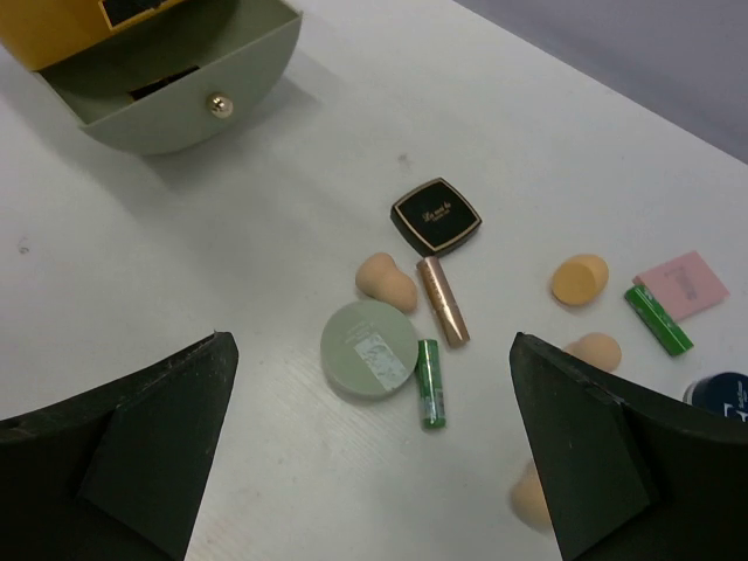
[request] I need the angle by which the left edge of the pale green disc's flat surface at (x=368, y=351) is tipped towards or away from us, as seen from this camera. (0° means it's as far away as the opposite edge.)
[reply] 5 degrees towards
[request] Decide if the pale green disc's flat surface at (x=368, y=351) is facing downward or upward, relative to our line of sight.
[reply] up
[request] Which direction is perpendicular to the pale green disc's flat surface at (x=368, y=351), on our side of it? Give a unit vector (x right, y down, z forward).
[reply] (0.09, -0.42, -0.90)
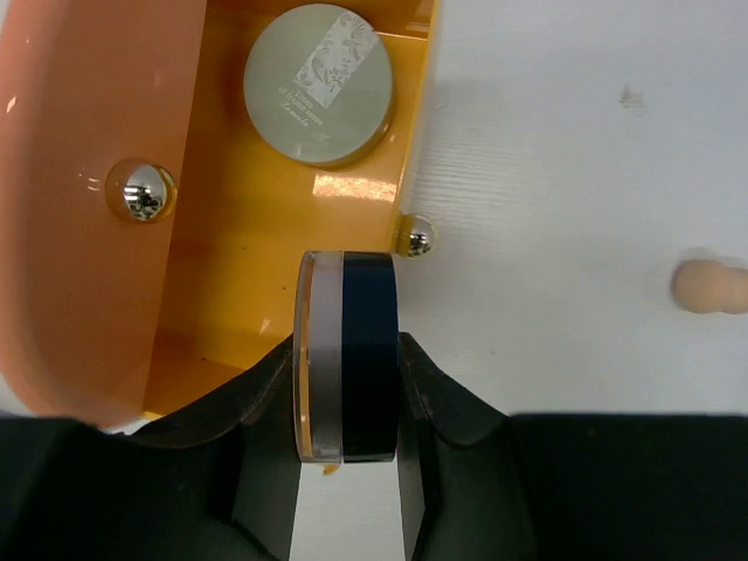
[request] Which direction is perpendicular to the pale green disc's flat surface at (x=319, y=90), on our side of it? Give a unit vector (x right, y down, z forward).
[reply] (-0.11, 0.16, -0.98)
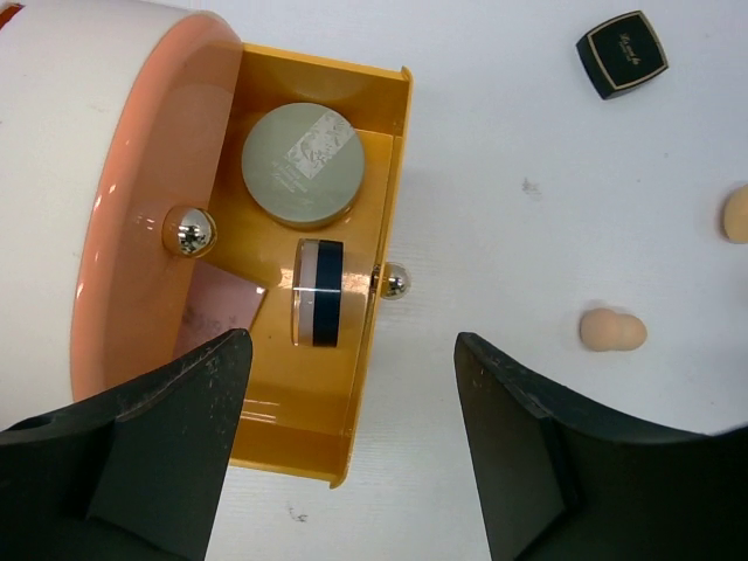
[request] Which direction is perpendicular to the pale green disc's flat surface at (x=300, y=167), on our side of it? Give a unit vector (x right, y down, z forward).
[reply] (0.07, -0.06, -1.00)
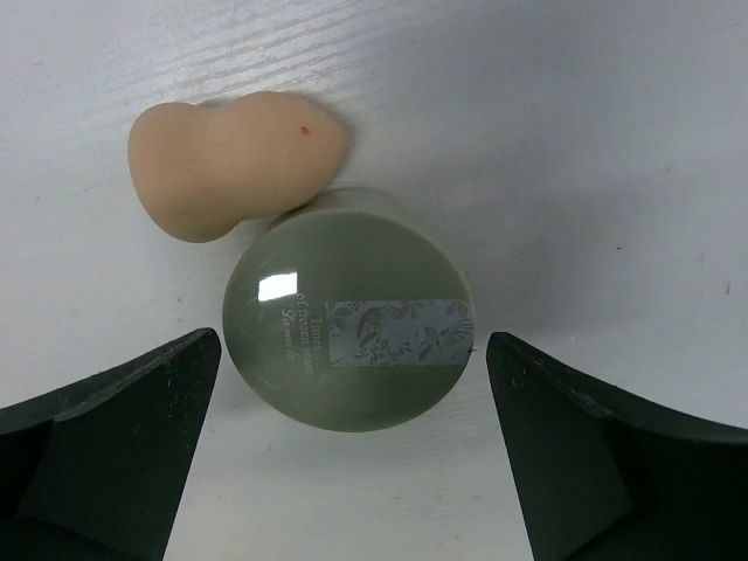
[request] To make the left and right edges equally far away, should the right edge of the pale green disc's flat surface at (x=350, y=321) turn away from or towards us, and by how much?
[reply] turn it 4 degrees away from us
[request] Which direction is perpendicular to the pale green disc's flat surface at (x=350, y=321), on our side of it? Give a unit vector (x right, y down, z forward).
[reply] (-0.02, 0.40, -0.92)
